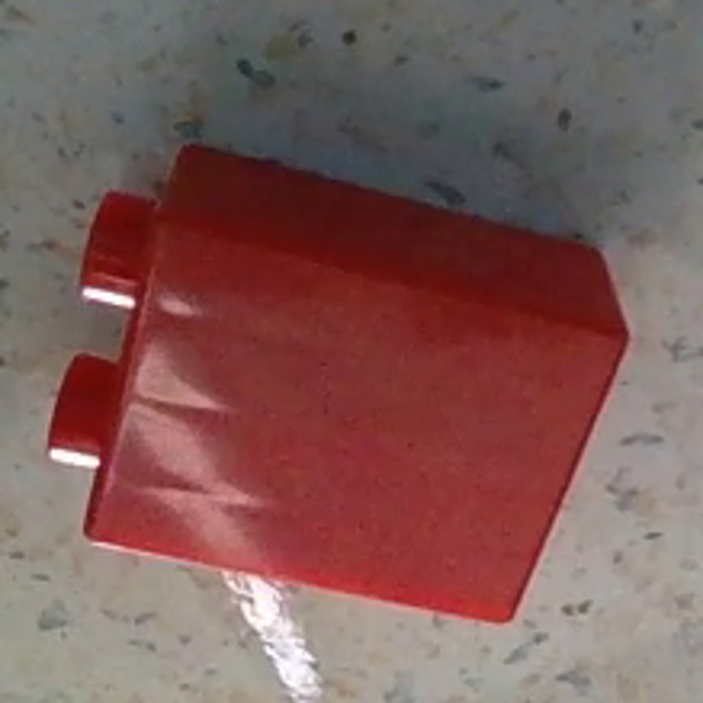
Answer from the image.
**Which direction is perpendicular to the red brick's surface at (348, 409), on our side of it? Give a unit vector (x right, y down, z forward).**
[-0.03, 0.49, -0.87]

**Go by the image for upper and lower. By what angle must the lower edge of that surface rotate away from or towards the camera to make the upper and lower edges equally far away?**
turn it 32 degrees towards the camera

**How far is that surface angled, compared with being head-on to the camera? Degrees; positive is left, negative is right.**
2

